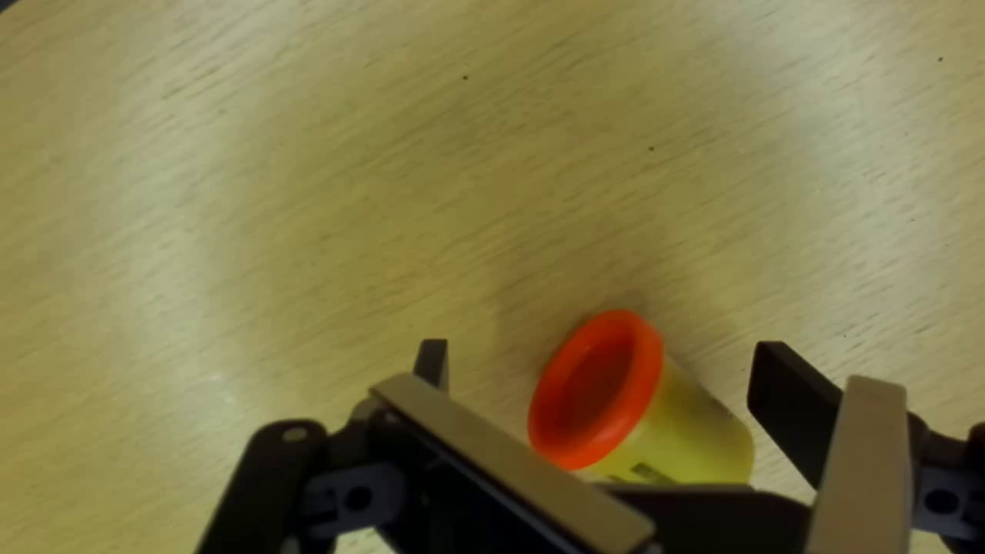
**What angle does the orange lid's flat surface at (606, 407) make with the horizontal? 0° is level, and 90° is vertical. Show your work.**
Normal (right, down, forward): [-0.70, -0.56, -0.45]
Up: [0.00, 0.21, -0.98]
Result: 71°

